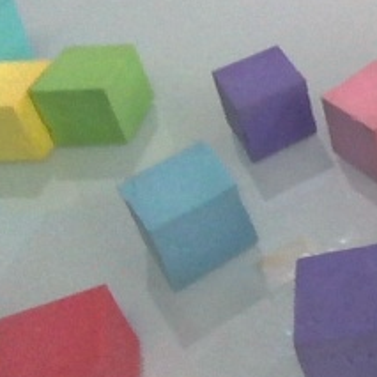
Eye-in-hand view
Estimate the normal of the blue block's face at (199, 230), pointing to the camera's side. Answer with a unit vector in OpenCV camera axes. (0.38, 0.55, -0.75)
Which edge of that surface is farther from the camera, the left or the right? right
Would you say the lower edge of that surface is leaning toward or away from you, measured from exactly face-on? away
